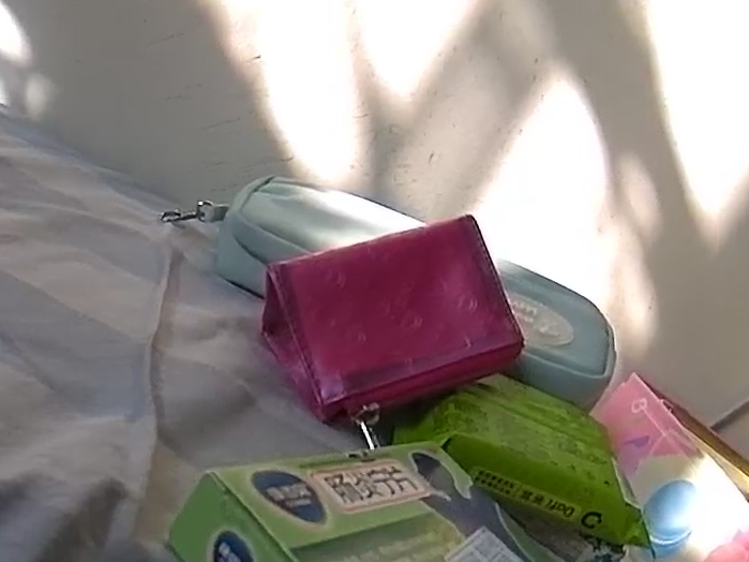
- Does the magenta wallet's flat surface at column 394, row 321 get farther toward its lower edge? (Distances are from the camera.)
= No.
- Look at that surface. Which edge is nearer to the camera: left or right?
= The left edge.
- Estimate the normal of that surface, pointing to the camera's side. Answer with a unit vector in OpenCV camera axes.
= x=0.27, y=-0.33, z=-0.90
